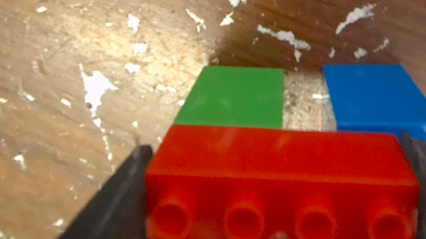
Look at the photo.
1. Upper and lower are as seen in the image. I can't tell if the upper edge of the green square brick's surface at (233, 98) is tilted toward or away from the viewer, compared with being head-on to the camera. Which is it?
away
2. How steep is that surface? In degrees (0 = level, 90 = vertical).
89 degrees
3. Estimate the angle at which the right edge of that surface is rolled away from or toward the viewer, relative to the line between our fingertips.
2 degrees away
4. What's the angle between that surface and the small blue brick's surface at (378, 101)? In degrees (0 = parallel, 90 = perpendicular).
4 degrees
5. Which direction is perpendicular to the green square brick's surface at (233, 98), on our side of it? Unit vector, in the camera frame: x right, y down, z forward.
x=-0.01, y=-0.84, z=-0.54
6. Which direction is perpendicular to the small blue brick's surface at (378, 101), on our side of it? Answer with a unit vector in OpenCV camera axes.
x=-0.08, y=-0.83, z=-0.55
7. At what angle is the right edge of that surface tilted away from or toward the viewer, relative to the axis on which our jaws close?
1 degree toward
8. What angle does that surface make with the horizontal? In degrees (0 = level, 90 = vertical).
87 degrees
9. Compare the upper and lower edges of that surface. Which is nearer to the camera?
lower
